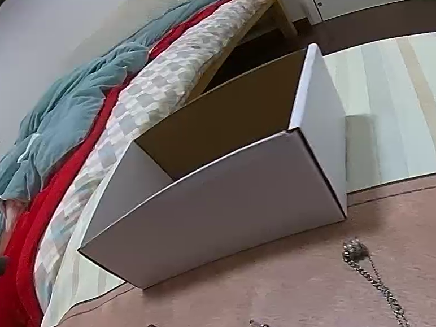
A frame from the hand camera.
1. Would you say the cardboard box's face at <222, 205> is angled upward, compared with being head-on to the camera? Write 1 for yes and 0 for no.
0
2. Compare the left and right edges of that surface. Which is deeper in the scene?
the left edge
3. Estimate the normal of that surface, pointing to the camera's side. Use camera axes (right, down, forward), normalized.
x=-0.18, y=0.64, z=-0.74
